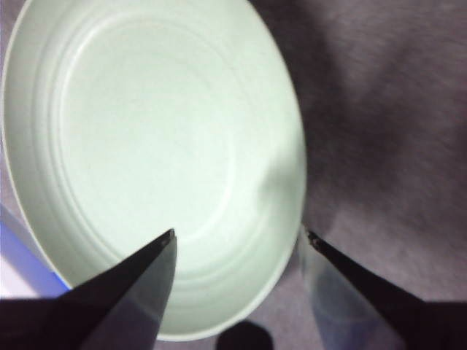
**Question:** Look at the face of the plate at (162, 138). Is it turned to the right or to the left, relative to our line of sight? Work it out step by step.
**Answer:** Normal (right, down, forward): (-0.47, 0.18, -0.86)
Result: to the left

